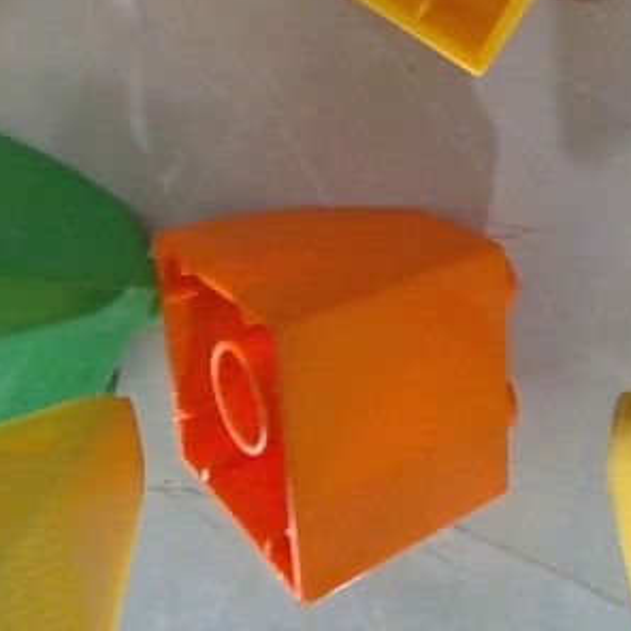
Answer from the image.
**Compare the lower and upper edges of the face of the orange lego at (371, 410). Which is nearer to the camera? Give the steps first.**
Normal (right, down, forward): [0.51, 0.31, -0.80]
Result: upper

